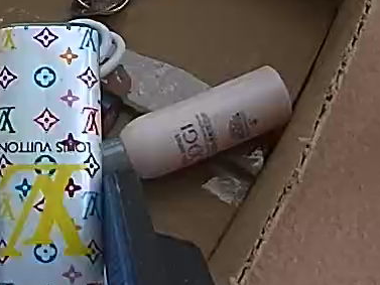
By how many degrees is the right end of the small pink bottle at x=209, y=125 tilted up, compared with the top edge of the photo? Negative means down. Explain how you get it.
Ends: right x=288, y=90; left x=128, y=157
Result: 23
